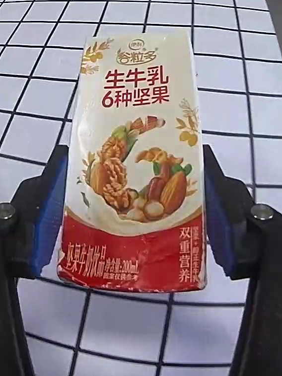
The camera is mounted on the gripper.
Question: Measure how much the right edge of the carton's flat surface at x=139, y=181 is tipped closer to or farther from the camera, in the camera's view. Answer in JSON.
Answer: {"direction": "closer", "degrees": 7}

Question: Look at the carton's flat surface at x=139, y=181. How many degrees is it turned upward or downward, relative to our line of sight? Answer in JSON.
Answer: {"direction": "up", "degrees": 13}

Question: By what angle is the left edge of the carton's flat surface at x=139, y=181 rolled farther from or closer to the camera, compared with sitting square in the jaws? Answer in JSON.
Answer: {"direction": "farther", "degrees": 9}

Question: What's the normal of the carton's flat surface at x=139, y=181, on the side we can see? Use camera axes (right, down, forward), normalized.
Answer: x=-0.12, y=-0.21, z=-0.97

